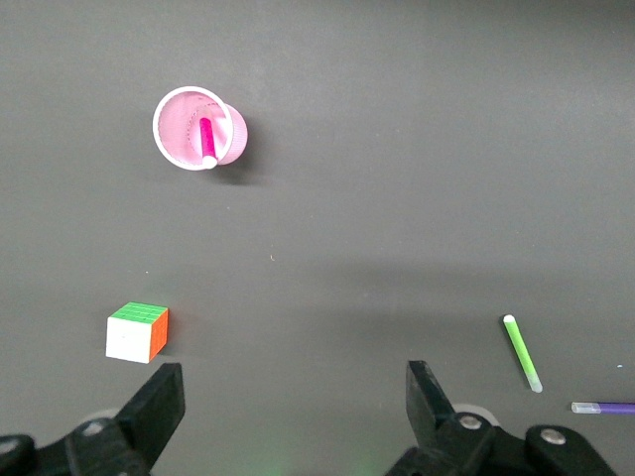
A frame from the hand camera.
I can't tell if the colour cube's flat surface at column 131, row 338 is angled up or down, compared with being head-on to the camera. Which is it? down
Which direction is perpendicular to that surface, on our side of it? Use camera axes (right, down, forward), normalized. x=-0.02, y=0.19, z=-0.98
